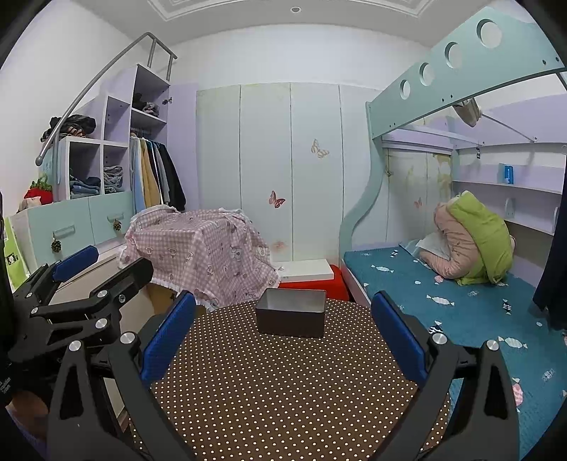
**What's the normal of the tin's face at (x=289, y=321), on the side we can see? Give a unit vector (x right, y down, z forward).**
[-0.20, 0.22, -0.95]

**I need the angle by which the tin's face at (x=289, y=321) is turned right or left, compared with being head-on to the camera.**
12° left

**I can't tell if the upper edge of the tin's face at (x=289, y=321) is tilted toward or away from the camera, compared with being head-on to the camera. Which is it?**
Toward

